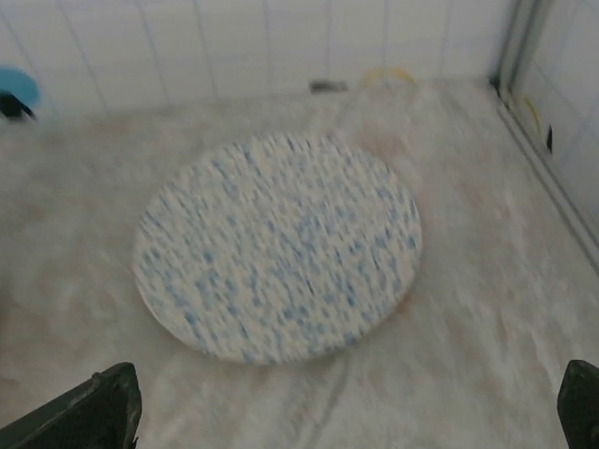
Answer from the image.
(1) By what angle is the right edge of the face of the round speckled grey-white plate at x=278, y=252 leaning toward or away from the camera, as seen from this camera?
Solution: Toward by 9 degrees
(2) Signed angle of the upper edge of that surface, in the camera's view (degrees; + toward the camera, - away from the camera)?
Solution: -36
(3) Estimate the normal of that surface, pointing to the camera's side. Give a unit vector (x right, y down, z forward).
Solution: [-0.08, -0.63, -0.77]
